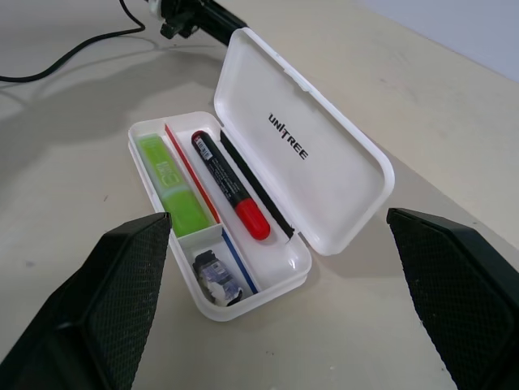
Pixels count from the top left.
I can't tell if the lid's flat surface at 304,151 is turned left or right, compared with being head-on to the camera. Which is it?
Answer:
Left.
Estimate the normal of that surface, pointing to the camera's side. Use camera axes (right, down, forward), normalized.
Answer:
x=-0.82, y=0.16, z=-0.55
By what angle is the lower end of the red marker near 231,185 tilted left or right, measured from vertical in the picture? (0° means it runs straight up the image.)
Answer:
34 degrees right.
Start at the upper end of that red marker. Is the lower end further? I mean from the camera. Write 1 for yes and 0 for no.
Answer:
0
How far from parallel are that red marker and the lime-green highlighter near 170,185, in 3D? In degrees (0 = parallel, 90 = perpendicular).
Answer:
3 degrees.
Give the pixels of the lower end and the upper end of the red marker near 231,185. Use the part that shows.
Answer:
266,237 and 195,132
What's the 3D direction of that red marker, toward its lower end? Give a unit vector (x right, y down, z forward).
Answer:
x=0.51, y=0.70, z=-0.51
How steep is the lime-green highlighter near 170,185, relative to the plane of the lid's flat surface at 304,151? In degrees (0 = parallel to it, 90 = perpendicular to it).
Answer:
0 degrees.
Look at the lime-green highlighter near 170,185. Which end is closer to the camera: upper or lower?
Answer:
The lower end.
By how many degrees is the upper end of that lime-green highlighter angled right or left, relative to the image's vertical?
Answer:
28 degrees left.
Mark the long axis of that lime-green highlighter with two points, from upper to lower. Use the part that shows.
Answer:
144,135 and 195,232
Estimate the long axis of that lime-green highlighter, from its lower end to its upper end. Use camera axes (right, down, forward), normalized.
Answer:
x=-0.50, y=-0.67, z=0.54
